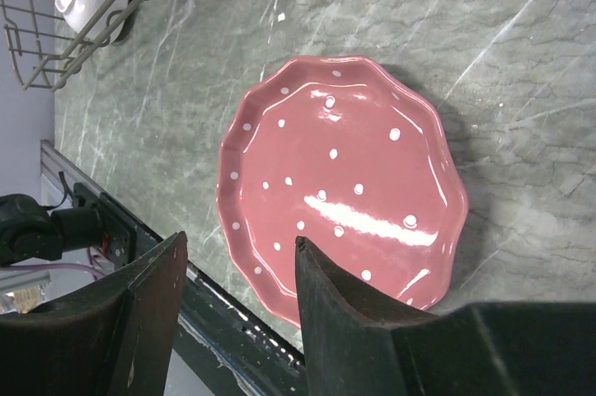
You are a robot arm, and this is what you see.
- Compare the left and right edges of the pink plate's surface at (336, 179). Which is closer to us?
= Right.
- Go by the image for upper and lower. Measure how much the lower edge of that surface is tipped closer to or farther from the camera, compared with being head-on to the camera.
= 6 degrees farther.
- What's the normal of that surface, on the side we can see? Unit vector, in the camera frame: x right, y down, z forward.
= (-0.61, 0.12, -0.78)
